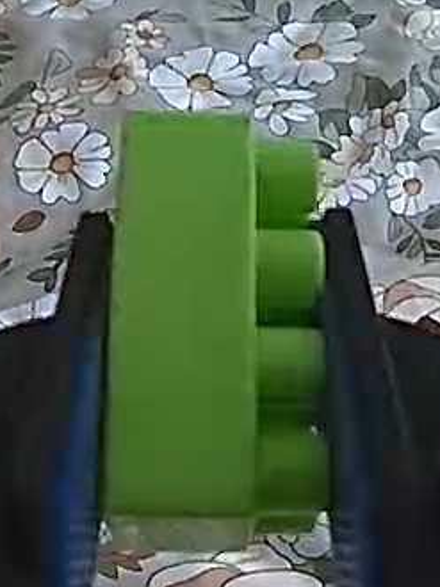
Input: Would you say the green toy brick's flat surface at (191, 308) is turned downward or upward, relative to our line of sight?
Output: Up
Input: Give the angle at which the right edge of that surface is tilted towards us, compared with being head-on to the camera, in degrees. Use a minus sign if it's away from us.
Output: -3
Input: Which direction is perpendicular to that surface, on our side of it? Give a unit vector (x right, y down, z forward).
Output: x=0.07, y=-0.31, z=-0.95
